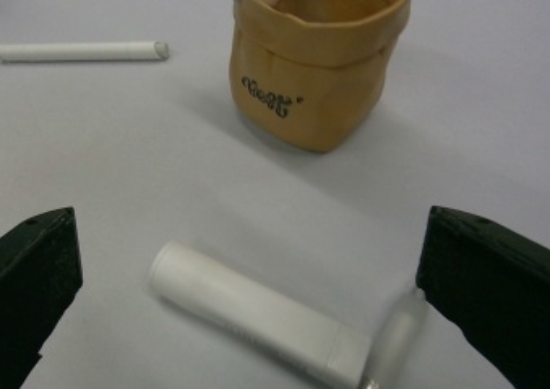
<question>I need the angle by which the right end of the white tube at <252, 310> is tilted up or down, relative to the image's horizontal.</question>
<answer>28° down</answer>
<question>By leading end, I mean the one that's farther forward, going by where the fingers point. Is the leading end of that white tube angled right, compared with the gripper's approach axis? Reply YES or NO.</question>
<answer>NO</answer>
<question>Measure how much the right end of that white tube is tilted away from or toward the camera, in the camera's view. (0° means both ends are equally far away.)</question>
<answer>7° toward</answer>
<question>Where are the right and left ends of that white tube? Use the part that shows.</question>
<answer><363, 369> and <156, 258></answer>
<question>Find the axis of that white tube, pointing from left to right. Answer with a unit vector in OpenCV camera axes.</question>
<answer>[0.91, 0.38, -0.19]</answer>
